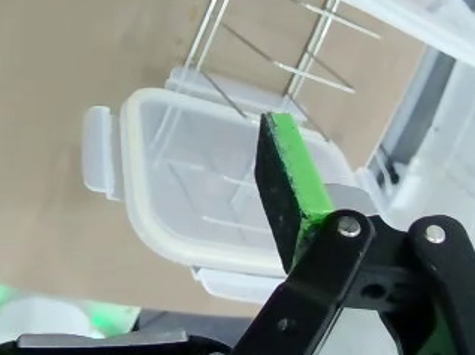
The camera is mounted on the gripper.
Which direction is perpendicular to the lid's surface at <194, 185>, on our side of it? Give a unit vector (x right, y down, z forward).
[0.55, -0.66, -0.50]

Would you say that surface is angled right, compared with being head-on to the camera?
Yes

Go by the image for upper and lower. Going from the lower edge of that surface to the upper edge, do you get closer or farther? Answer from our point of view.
Farther

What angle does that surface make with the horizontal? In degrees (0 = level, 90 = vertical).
74 degrees

